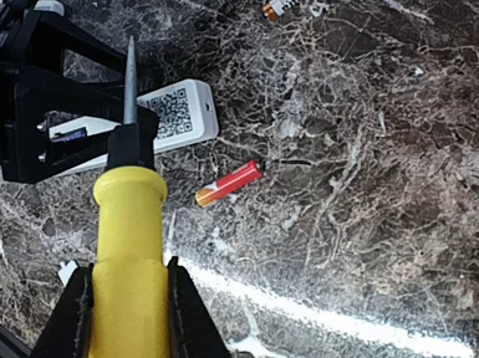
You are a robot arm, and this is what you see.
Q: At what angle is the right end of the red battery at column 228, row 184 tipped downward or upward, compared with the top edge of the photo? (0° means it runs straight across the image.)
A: 28 deg up
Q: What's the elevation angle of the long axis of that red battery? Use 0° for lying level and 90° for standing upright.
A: 0 deg
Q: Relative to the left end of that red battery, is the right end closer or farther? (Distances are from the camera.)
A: closer
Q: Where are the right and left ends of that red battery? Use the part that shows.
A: column 260, row 167 and column 196, row 200
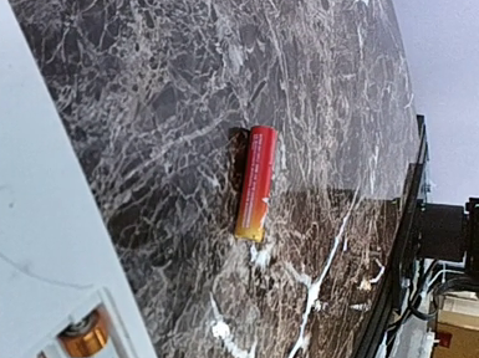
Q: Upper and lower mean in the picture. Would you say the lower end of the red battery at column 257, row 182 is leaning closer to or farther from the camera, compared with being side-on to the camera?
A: closer
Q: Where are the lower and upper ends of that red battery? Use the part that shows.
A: column 246, row 239 and column 266, row 126
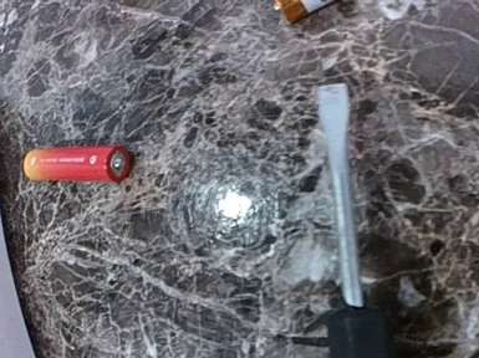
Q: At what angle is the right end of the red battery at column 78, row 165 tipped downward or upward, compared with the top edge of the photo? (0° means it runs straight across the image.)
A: 1 deg up
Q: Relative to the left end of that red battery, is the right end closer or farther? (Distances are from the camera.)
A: closer
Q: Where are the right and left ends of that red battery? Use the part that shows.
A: column 131, row 164 and column 24, row 167
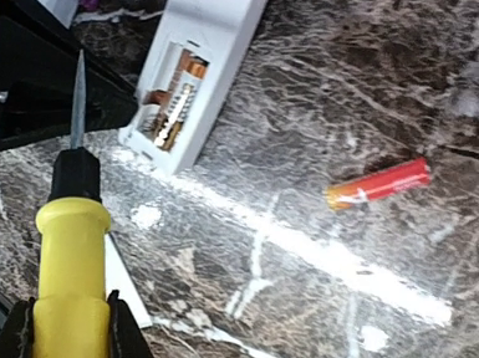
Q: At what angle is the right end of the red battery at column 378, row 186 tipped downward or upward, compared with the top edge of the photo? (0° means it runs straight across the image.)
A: 18 deg up
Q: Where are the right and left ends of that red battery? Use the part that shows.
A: column 428, row 169 and column 327, row 201
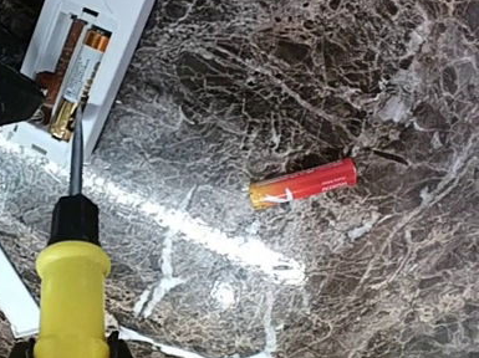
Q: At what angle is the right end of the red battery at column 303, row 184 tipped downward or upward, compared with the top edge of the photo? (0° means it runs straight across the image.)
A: 15 deg up
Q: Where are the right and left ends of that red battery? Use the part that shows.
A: column 355, row 169 and column 251, row 198
